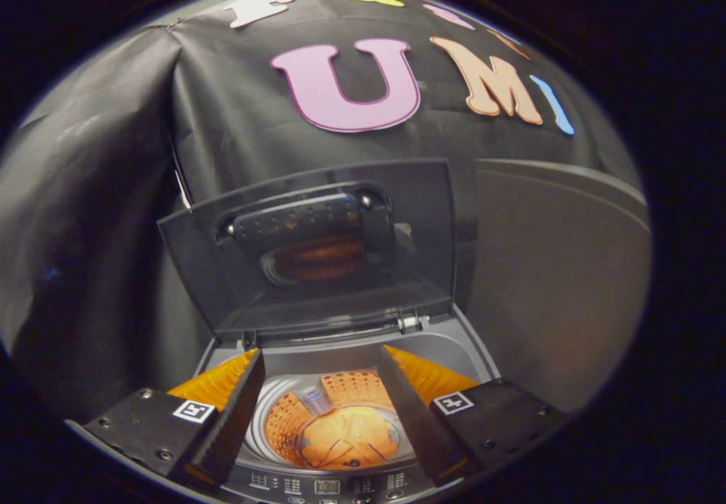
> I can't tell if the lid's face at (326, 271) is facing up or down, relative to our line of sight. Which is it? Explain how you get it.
Normal (right, down, forward): x=0.13, y=0.32, z=-0.94
Result: Down
